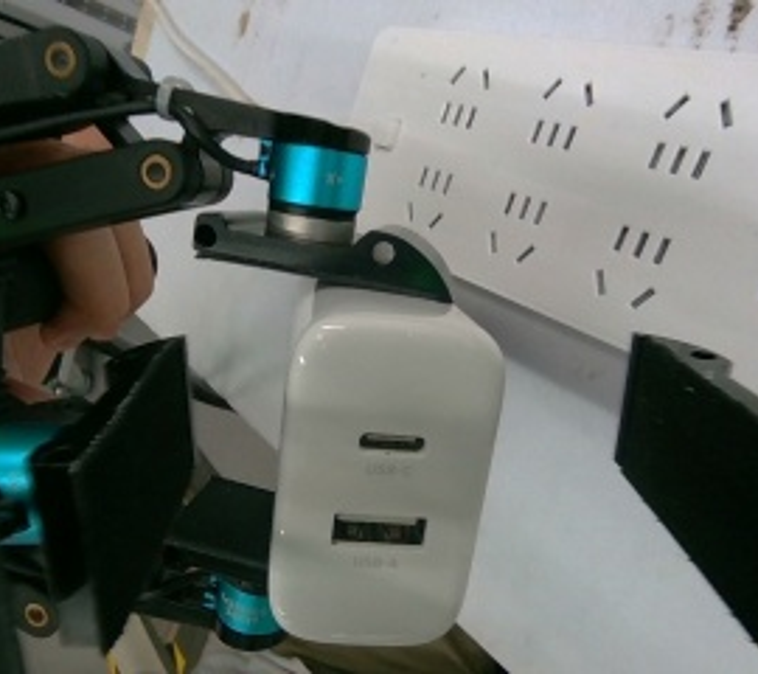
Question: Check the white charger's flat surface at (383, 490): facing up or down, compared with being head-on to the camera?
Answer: Down.

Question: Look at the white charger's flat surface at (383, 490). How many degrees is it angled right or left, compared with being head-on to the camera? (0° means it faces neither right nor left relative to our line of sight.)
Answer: 3° right.

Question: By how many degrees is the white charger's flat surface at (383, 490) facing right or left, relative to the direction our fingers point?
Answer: 1° left.

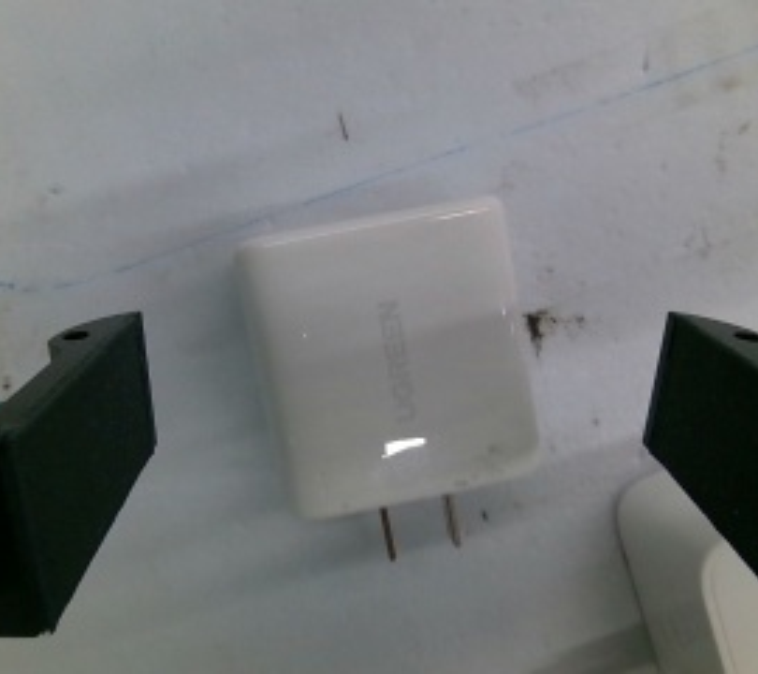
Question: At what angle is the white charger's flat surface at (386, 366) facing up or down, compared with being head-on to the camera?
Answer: 8° down.

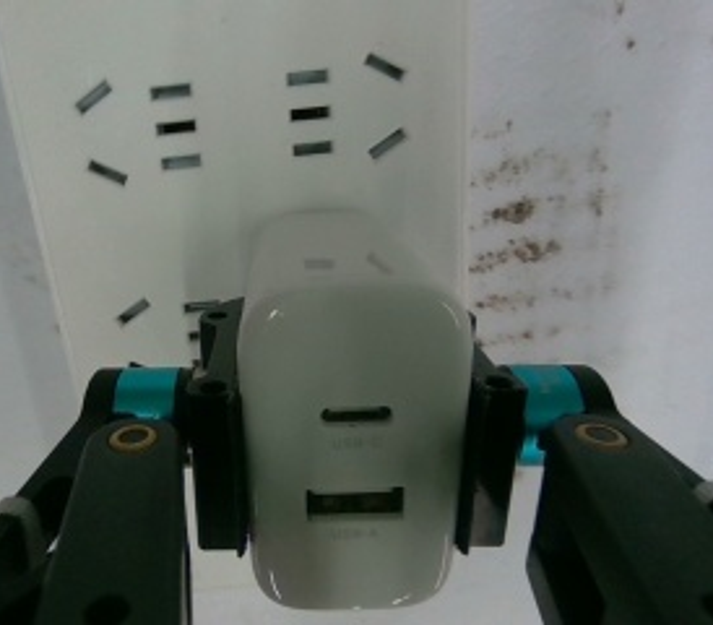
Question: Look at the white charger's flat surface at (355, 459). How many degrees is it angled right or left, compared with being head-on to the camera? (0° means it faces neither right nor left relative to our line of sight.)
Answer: 10° right.

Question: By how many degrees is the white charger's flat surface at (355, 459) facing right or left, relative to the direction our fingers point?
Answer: 0°.

